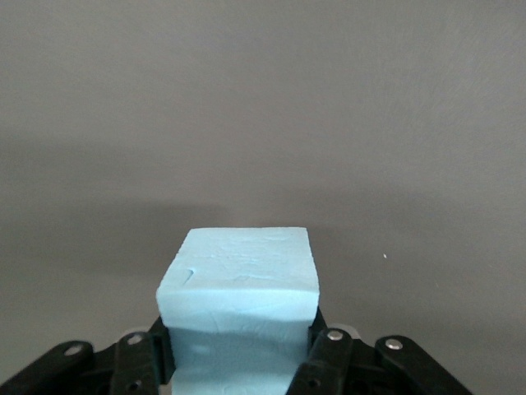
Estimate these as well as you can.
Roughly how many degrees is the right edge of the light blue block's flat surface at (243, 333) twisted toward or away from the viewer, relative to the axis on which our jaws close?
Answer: 1° away from the viewer
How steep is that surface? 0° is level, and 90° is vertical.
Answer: 2°
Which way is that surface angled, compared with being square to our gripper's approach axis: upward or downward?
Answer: Downward
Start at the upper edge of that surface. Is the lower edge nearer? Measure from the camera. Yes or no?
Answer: No
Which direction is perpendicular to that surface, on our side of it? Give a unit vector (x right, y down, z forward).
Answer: (0.02, 0.29, -0.96)
